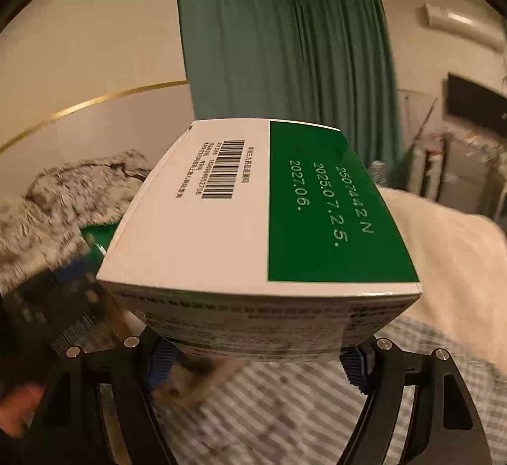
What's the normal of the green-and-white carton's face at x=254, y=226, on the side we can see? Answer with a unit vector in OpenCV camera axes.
x=-0.02, y=-0.66, z=-0.76
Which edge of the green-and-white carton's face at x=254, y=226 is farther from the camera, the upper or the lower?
upper
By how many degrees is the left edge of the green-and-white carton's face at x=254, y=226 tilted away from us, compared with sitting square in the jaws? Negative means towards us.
0
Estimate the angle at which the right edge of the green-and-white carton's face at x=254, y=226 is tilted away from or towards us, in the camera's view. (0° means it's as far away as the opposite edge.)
towards by 1 deg
